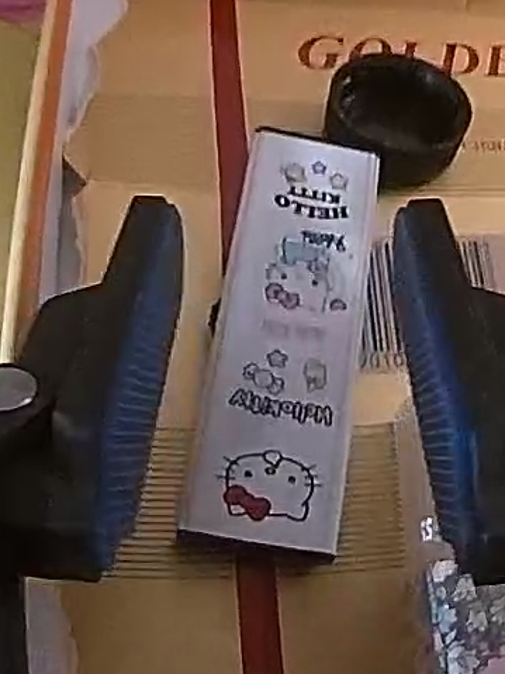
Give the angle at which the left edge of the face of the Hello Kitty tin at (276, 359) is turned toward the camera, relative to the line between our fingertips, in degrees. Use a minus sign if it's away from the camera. 10
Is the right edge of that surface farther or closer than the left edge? farther
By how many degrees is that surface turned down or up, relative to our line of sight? up by 17 degrees
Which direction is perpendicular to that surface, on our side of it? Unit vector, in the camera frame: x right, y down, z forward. x=0.15, y=-0.31, z=-0.94
